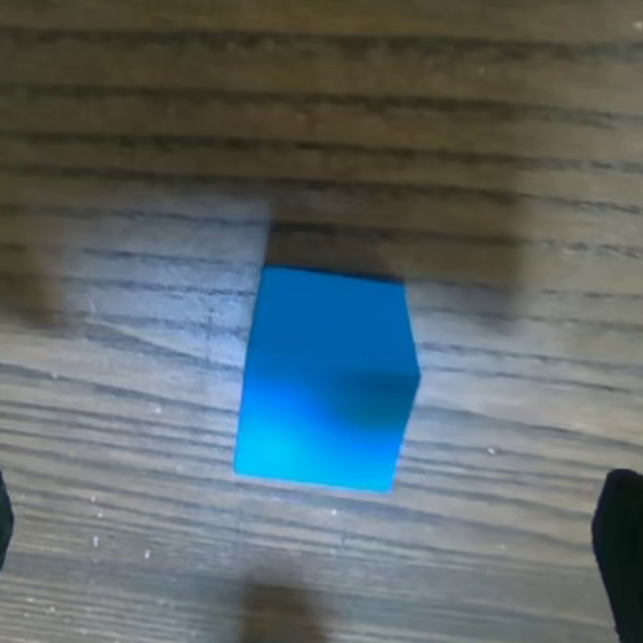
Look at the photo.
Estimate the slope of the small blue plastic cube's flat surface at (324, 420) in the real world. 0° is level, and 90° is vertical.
3°
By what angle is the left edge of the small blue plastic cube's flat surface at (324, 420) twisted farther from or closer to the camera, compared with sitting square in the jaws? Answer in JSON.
{"direction": "farther", "degrees": 1}
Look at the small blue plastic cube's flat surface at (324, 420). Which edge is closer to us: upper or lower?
upper
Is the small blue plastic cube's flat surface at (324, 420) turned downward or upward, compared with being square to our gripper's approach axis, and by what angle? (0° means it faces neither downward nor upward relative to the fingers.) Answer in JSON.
{"direction": "up", "degrees": 1}
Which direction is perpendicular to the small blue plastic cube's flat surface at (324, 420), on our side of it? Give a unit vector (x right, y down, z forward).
x=0.00, y=0.48, z=-0.88
